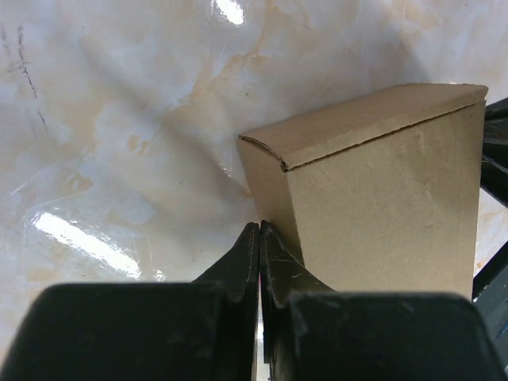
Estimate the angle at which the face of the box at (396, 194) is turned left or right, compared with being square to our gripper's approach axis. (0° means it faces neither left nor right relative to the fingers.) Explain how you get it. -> Normal (right, down, forward): (0.32, 0.31, -0.90)
Fingers: (0.02, -0.76, 0.65)
Result: Right by 24°.
